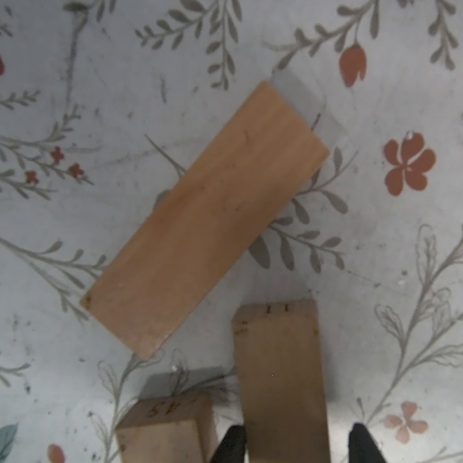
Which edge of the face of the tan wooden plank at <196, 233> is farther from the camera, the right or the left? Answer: the left edge
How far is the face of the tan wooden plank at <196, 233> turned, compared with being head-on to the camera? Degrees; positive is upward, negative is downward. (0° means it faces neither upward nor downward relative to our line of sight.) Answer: -6
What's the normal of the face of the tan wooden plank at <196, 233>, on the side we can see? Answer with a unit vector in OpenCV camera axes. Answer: x=-0.16, y=0.09, z=-0.98
